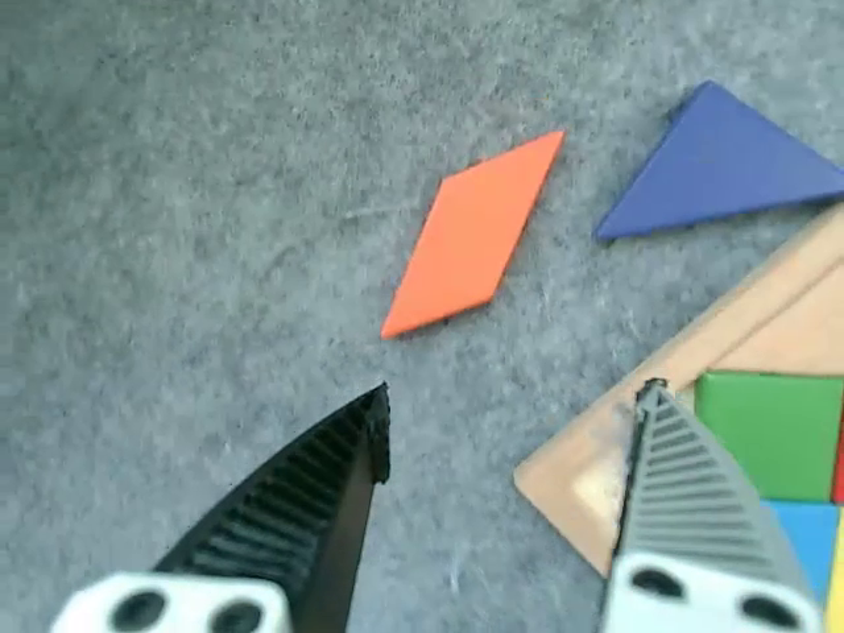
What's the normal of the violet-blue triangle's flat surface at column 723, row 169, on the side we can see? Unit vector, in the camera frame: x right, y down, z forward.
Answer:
x=-0.15, y=0.17, z=-0.97
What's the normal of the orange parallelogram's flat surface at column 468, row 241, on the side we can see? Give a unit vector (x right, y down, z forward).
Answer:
x=-0.19, y=0.13, z=-0.97
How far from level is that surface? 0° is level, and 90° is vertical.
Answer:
3 deg
